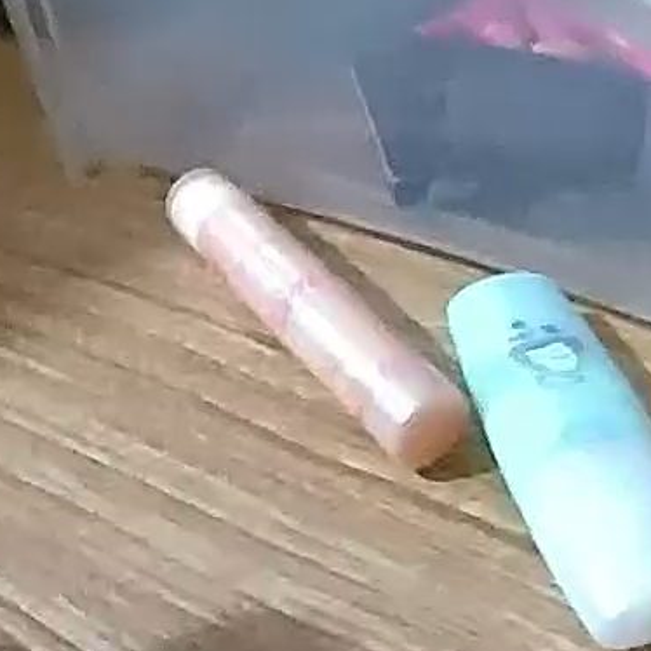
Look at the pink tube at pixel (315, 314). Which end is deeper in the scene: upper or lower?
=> upper
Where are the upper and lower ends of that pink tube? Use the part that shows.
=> (179, 178) and (449, 452)
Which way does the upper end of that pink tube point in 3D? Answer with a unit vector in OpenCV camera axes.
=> [-0.53, -0.54, 0.66]
